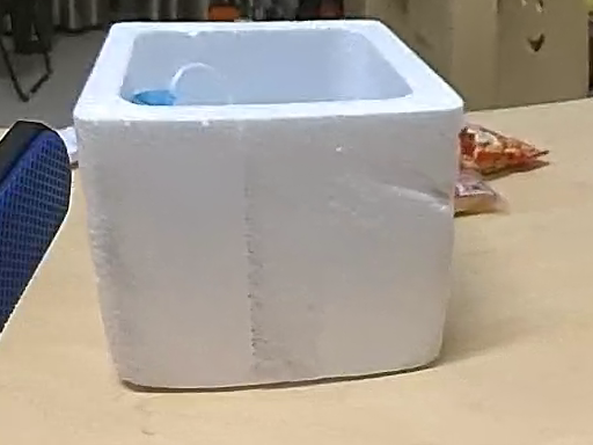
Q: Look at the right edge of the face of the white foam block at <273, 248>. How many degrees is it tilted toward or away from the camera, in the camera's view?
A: away from the camera by 8°
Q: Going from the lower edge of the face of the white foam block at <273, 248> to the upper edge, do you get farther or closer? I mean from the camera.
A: closer
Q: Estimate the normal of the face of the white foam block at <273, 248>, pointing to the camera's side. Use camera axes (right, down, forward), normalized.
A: [0.14, 0.50, -0.86]
